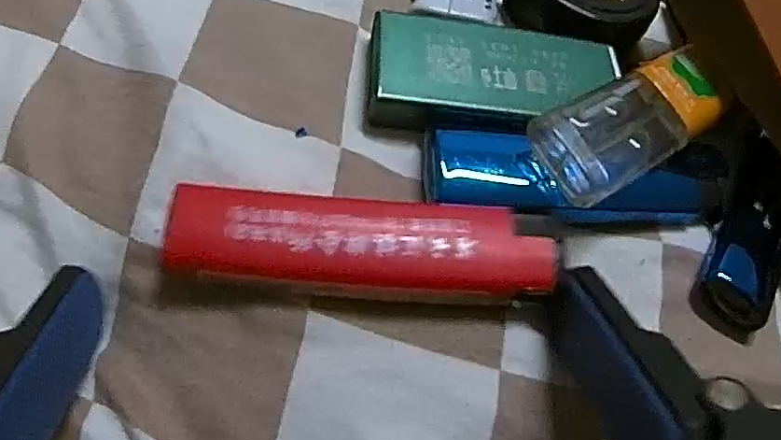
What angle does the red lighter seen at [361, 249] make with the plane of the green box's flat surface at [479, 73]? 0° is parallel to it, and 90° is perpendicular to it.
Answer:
1°.
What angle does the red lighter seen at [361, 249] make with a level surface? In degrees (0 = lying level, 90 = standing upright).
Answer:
1°.
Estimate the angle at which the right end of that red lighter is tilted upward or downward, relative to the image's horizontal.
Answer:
Downward by 7°.
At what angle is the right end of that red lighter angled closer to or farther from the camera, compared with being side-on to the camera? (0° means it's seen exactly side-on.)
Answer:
Farther from the camera by 5°.
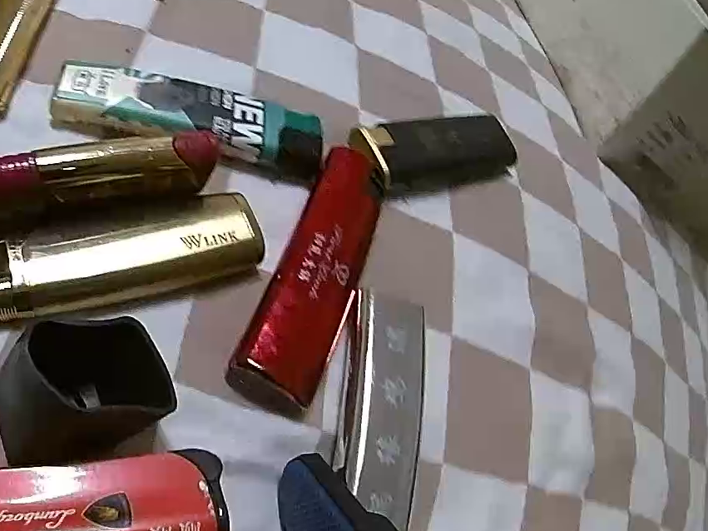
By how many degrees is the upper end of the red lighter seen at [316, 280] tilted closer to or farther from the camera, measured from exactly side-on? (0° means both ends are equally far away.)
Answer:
Farther from the camera by 37°.
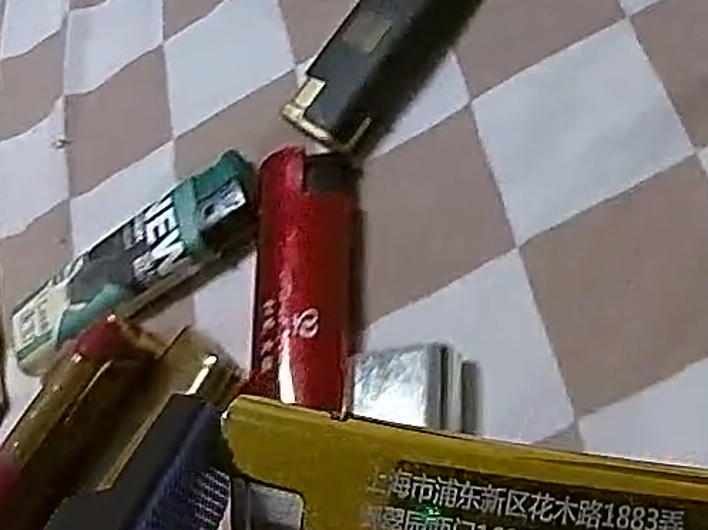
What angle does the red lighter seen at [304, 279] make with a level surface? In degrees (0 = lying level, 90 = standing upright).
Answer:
1°.
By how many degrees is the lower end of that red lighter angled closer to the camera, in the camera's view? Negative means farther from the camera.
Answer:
27
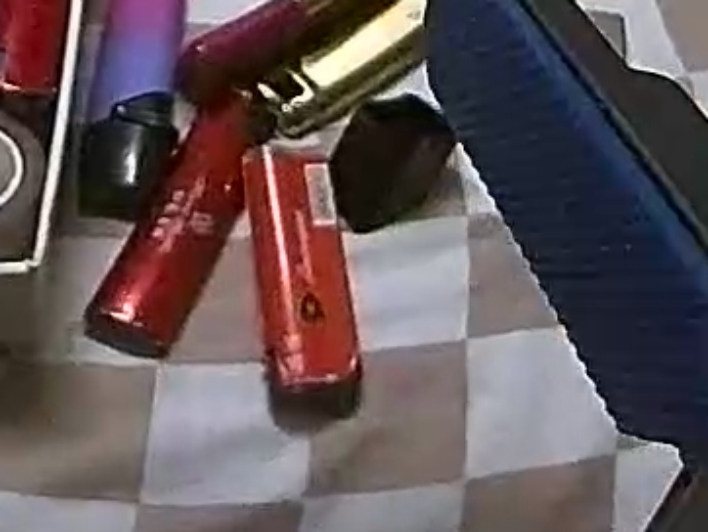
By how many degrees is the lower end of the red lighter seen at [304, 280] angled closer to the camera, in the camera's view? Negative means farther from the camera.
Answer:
23
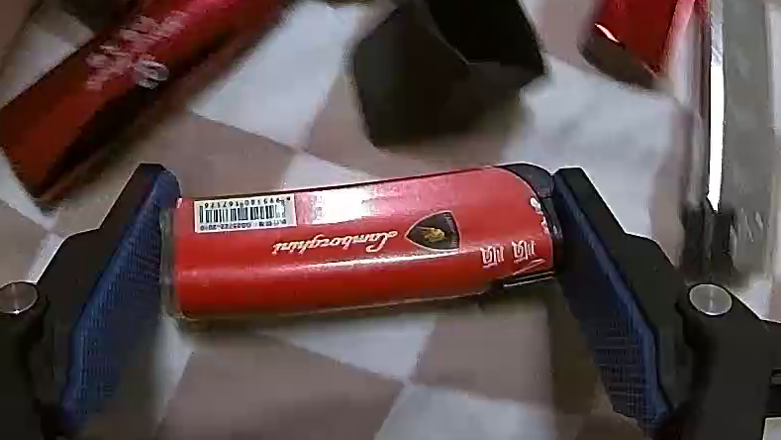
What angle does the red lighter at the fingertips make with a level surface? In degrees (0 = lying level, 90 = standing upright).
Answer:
3°.
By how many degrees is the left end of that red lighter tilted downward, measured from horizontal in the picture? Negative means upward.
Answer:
7
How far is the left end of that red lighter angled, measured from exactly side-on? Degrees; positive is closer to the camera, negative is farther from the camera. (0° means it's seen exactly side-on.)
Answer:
3
